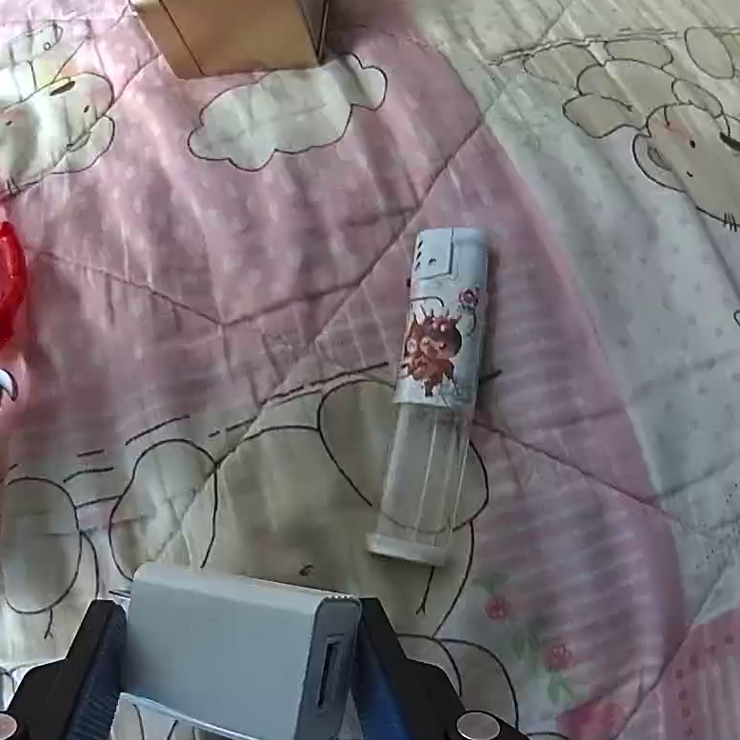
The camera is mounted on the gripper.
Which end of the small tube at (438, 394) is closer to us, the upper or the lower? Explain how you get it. Ends: lower (409, 561); upper (455, 226)
Axis, upper to lower (right, down, forward): x=-0.15, y=0.98, z=-0.16
Result: lower
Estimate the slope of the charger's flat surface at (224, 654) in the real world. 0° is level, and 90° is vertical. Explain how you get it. Normal (right, down, forward): x=-0.32, y=-0.33, z=-0.89
Up: x=-0.06, y=-0.32, z=-0.95
Result: 15 deg
